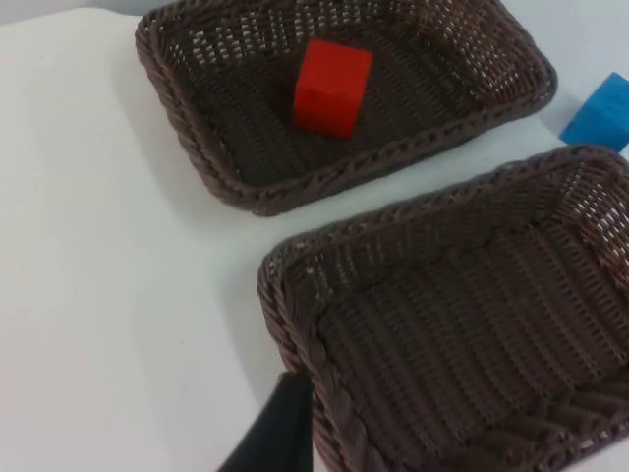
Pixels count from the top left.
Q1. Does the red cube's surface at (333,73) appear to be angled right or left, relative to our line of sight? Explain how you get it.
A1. Normal (right, down, forward): x=0.08, y=-0.43, z=-0.90
Result: Right.

